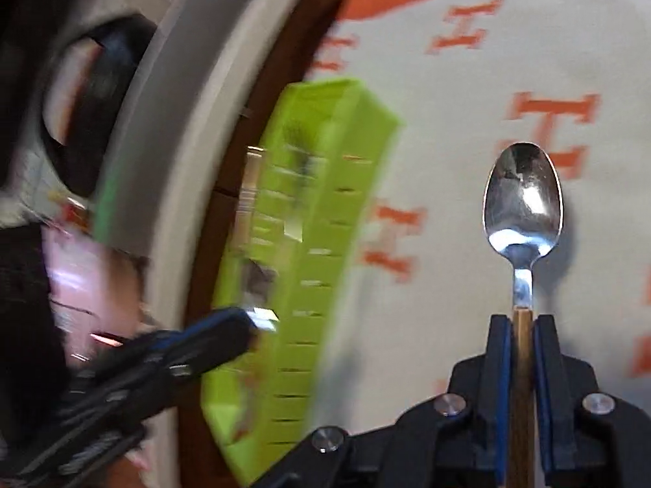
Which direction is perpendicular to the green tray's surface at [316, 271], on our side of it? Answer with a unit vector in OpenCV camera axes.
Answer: [0.53, 0.28, -0.80]
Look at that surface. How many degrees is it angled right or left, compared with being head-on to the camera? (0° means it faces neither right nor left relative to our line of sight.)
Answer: right by 33°
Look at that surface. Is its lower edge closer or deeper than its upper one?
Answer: deeper
